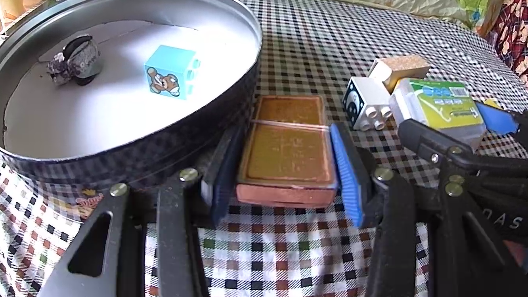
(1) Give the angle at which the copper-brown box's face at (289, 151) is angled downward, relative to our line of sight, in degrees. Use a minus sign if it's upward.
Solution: -44
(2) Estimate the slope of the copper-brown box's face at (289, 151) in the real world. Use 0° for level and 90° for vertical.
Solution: 11°
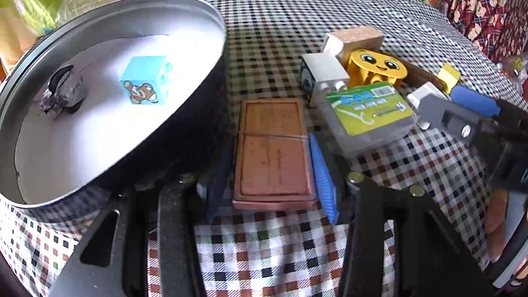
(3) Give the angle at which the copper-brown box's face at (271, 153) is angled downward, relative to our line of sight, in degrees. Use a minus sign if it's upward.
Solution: -36
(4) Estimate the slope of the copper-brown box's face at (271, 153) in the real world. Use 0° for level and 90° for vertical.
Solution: 7°
